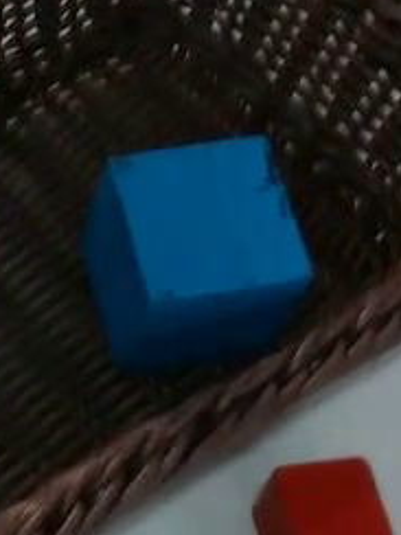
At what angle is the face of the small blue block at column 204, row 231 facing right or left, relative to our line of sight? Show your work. Normal (right, down, forward): x=0.22, y=-0.50, z=-0.84
Result: right by 15 degrees
